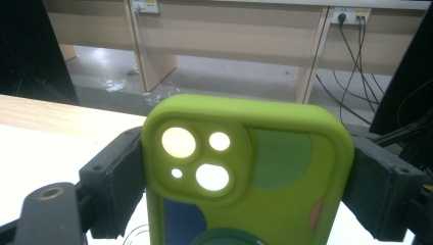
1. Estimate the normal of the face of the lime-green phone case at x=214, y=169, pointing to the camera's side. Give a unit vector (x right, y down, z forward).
[-0.10, 0.30, -0.95]
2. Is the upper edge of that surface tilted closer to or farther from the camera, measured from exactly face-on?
Closer to the camera
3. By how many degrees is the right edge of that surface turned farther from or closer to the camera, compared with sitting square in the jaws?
Closer to the camera by 6°
